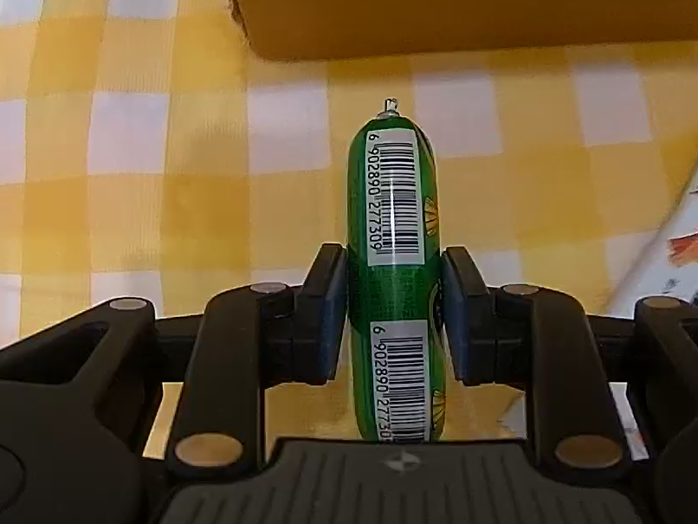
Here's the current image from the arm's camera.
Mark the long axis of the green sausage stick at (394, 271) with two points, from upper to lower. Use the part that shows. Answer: (394, 99) and (395, 441)
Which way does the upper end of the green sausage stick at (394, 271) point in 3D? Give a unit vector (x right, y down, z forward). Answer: [0.01, -0.99, 0.13]
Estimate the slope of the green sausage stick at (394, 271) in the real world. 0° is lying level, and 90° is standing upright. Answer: 3°
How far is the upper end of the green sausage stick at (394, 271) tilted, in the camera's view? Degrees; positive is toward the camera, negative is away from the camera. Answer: -7
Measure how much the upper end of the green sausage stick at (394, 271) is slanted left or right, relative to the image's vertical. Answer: 0°
